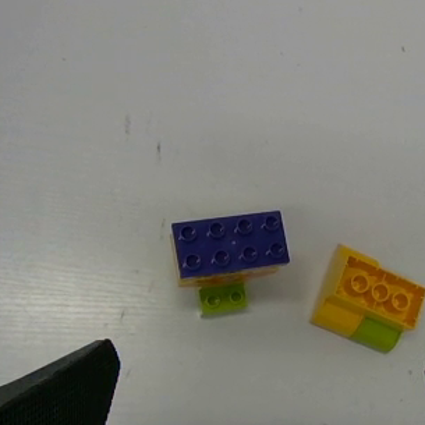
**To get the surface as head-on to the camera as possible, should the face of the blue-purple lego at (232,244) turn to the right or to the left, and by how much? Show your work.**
Normal (right, down, forward): (0.12, -0.23, -0.96)
Result: Turn it left by 9 degrees

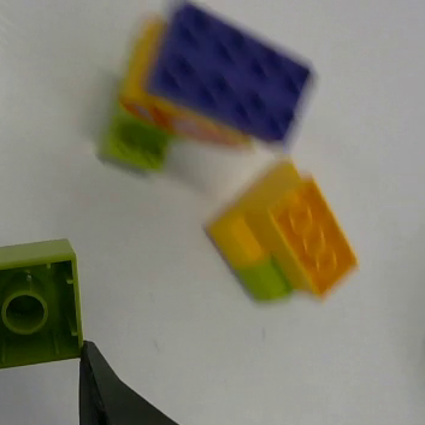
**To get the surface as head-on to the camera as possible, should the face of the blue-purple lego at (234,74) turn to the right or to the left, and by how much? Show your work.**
Normal (right, down, forward): (0.53, 0.14, -0.83)
Result: Turn it left by 34 degrees

